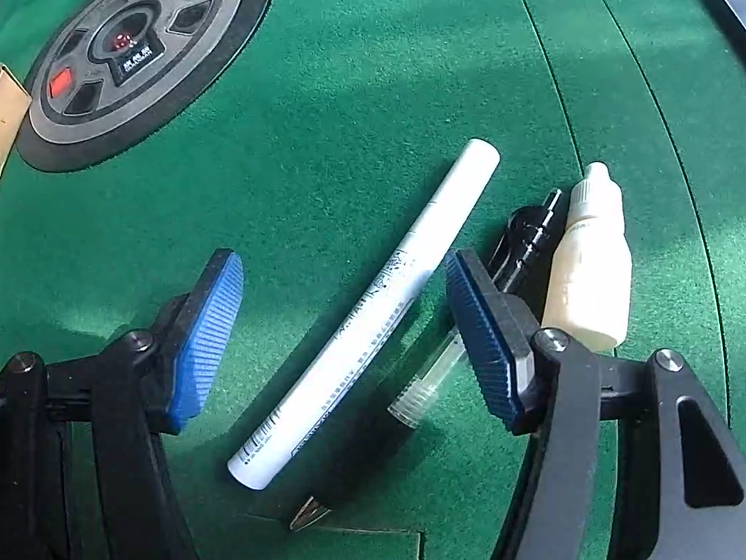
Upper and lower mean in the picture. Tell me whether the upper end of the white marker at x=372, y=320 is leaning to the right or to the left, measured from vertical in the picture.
To the right
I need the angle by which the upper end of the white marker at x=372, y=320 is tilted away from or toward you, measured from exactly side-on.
Away from me by 4°
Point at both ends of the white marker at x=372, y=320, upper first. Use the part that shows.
x=488, y=143 and x=240, y=482
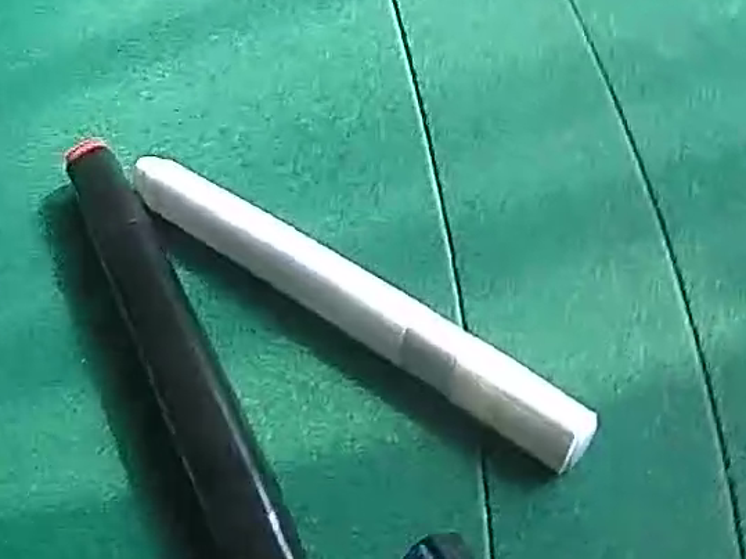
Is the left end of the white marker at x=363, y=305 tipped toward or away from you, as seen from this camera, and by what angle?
Away from me by 28°
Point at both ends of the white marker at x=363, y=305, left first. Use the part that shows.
x=132, y=168 and x=586, y=450
